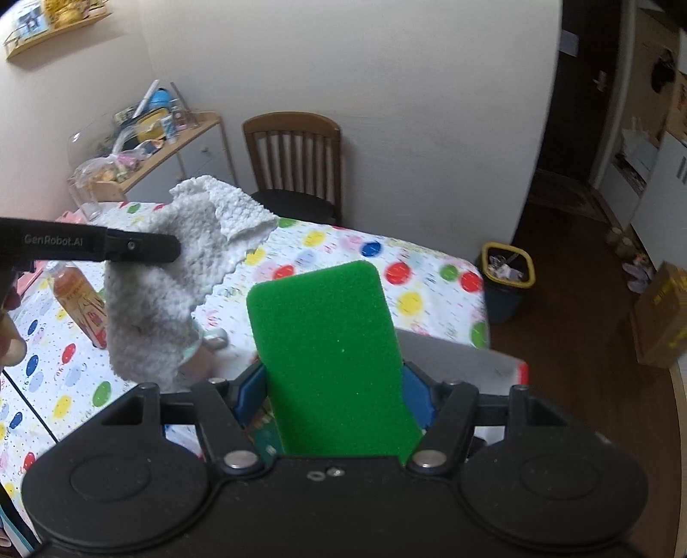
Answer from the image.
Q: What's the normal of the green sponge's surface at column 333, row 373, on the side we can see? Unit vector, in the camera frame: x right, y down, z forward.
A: [0.05, -0.24, -0.97]
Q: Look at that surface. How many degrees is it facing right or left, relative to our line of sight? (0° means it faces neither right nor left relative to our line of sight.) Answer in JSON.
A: {"direction": "right", "degrees": 1}
